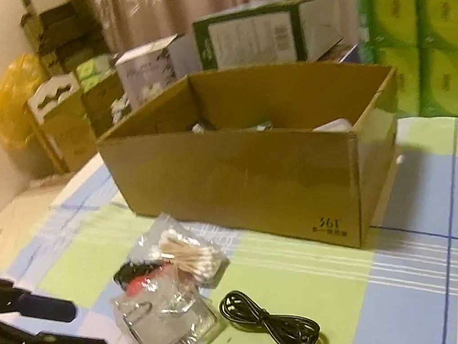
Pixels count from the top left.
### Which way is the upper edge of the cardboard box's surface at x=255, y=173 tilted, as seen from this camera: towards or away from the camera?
towards

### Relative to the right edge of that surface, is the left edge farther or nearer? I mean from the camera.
farther

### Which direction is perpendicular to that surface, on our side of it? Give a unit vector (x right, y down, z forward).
x=-0.48, y=0.58, z=-0.66

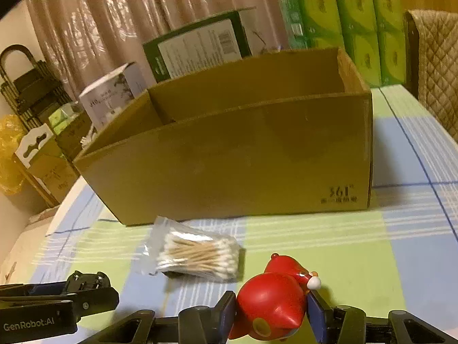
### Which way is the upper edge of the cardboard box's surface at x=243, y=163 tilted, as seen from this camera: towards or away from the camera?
towards

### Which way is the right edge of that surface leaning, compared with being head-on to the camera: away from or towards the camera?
towards

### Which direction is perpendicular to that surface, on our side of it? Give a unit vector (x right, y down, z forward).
x=-0.22, y=0.64, z=-0.74

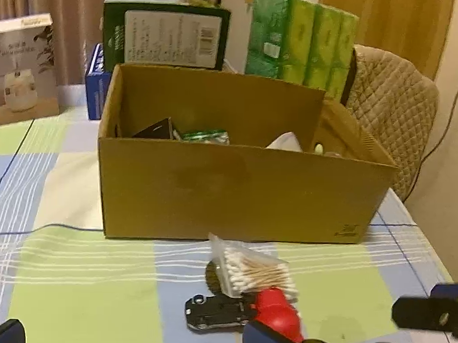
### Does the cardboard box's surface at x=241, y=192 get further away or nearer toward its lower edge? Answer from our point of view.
further away

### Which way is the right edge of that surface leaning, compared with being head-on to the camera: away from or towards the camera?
away

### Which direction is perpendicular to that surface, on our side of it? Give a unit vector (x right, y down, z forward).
x=0.19, y=0.60, z=-0.78

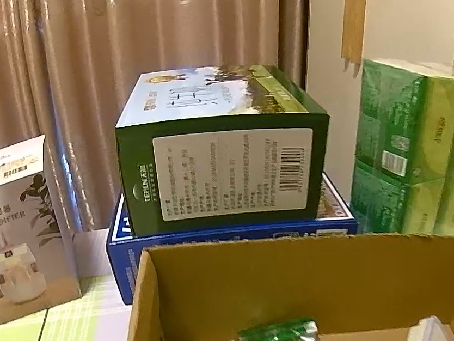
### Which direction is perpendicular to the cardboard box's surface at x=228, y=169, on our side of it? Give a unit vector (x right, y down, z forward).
x=0.11, y=0.41, z=-0.91

